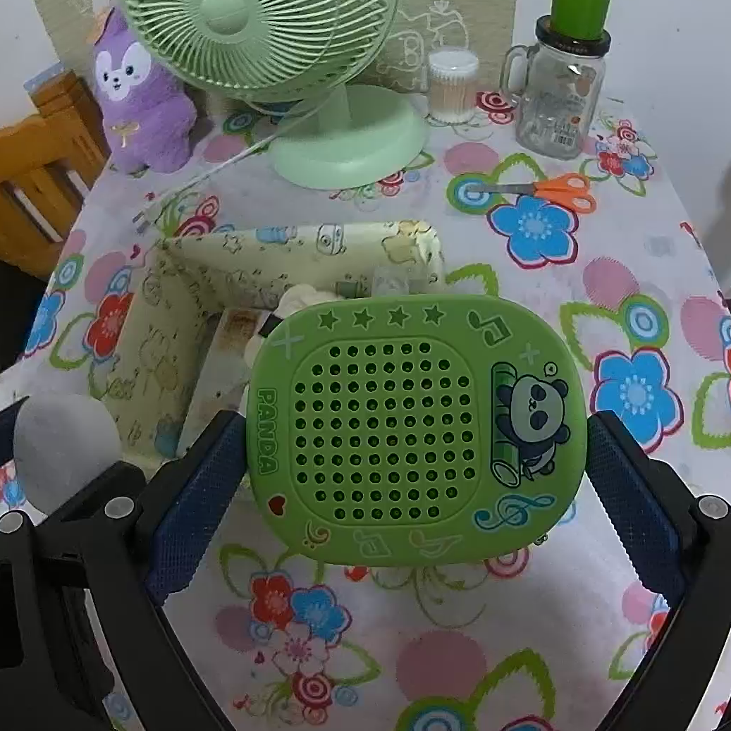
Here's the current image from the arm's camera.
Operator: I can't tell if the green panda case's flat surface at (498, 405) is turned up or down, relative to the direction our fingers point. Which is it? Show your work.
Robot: Normal (right, down, forward): (-0.12, -0.16, -0.98)
Fingers: (0.11, -0.40, 0.91)
Result: Up
